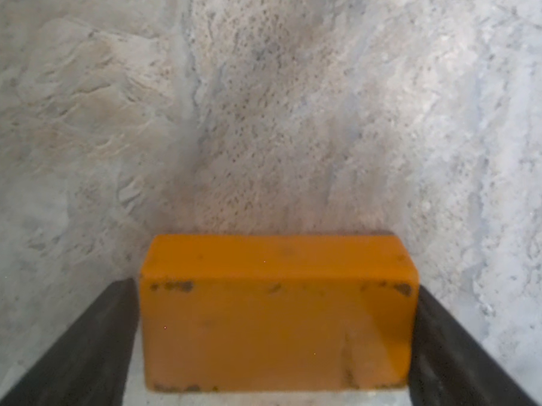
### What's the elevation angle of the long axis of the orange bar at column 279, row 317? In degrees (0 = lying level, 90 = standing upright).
0 deg

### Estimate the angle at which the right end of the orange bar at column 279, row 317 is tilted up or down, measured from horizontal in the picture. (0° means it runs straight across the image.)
3 deg up

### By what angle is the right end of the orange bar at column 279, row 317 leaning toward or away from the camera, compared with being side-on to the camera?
2 deg away

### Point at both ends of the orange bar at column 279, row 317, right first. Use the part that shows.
column 424, row 310 and column 135, row 323

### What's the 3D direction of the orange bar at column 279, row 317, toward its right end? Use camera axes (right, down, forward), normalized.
x=1.00, y=-0.03, z=0.02

